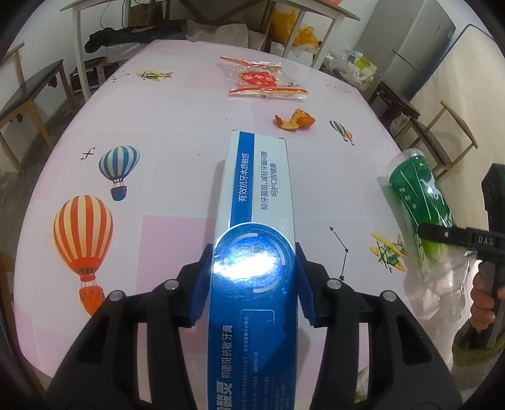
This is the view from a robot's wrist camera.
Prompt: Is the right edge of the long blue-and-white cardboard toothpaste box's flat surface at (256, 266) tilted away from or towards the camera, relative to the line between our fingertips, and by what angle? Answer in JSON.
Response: {"direction": "away", "degrees": 6}

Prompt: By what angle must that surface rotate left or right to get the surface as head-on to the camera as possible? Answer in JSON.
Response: {"turn": "left", "degrees": 8}

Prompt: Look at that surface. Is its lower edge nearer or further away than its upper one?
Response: nearer

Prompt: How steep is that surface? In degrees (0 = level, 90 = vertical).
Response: 7 degrees

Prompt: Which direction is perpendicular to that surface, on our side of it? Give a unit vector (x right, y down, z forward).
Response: [0.12, -0.50, -0.86]

